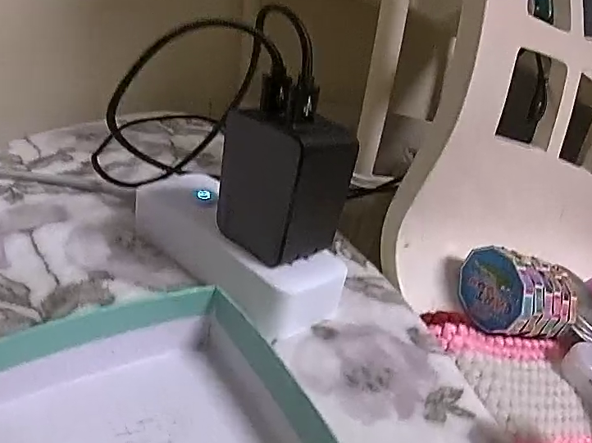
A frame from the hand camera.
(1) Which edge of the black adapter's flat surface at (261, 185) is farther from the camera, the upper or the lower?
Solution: lower
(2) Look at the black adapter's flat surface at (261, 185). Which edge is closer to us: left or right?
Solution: right
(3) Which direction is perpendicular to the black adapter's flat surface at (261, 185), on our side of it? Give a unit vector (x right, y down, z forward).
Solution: (-0.64, 0.24, -0.73)
